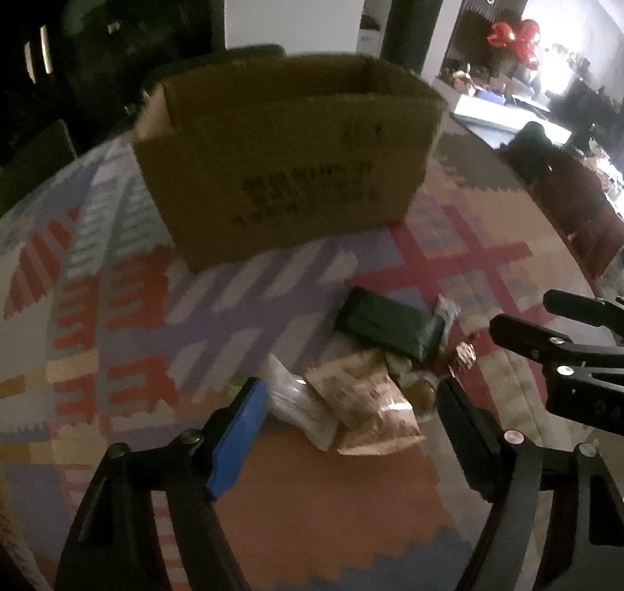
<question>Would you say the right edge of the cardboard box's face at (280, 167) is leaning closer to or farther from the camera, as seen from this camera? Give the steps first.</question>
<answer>Normal (right, down, forward): x=0.30, y=0.85, z=-0.43
Result: Farther from the camera</answer>
